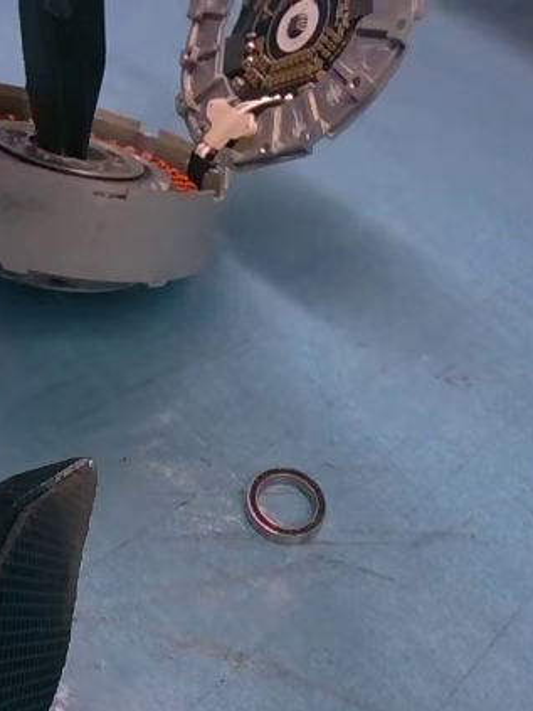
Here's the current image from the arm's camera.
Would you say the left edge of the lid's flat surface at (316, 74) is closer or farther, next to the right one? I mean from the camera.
Farther.
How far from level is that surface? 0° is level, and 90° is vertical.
76 degrees.
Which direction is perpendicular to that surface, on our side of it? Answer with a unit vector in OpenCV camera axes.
[-0.54, 0.26, -0.80]
